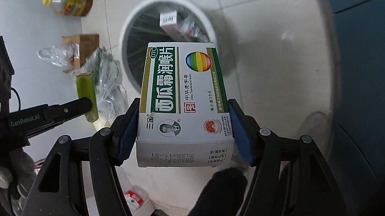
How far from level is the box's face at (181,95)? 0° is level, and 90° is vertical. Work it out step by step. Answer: Normal (right, down, forward): x=0.13, y=-0.46, z=-0.88
Up: x=-0.36, y=0.38, z=-0.86
Result: 58°.
